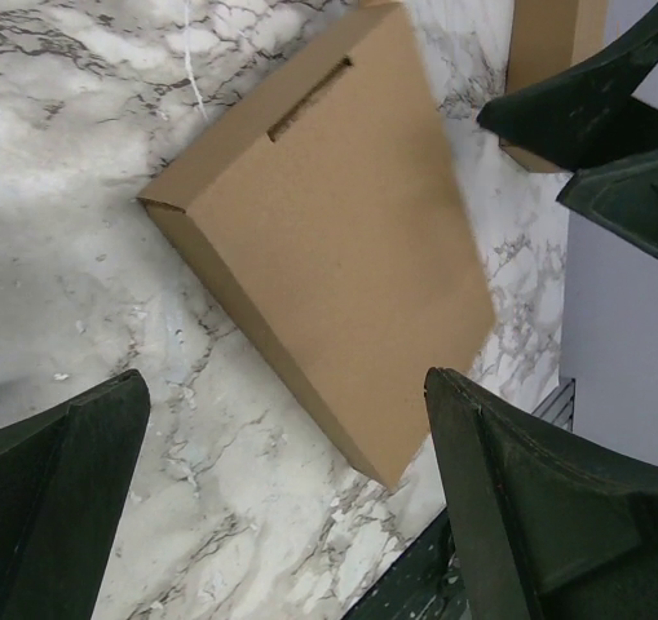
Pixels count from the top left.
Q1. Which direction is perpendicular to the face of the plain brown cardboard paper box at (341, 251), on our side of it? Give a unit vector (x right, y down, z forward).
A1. (0.73, 0.18, -0.65)

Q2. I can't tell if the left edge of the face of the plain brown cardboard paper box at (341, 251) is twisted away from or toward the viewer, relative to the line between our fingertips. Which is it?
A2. Toward the viewer.

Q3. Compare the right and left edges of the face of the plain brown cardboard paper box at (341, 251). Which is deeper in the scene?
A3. The right edge.

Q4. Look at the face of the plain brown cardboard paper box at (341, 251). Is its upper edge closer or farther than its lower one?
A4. Closer.

